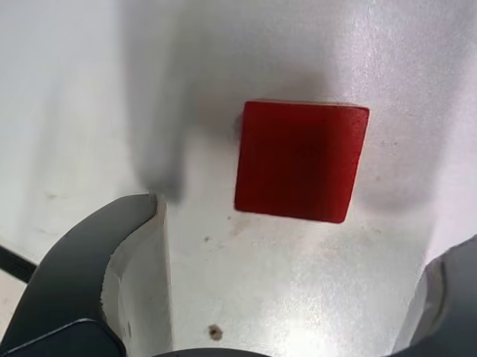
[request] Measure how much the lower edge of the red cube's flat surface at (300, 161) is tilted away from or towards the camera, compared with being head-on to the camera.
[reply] 5 deg away
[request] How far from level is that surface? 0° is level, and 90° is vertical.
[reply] 4 deg
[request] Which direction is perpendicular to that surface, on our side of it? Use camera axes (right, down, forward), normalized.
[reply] x=-0.11, y=0.13, z=-0.98
